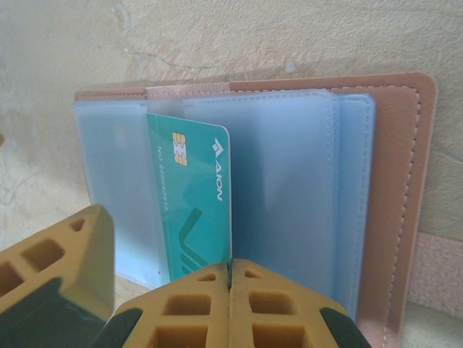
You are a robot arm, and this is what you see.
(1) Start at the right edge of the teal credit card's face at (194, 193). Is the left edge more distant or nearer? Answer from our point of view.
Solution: more distant
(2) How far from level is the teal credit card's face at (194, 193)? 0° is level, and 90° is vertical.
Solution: 9°
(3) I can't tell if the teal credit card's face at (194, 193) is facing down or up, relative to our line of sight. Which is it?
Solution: down
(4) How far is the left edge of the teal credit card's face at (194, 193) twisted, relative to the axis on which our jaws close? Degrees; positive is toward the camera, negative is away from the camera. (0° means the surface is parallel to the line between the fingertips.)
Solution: -42
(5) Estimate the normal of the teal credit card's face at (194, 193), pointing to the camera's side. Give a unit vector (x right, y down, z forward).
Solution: [-0.68, 0.26, -0.69]
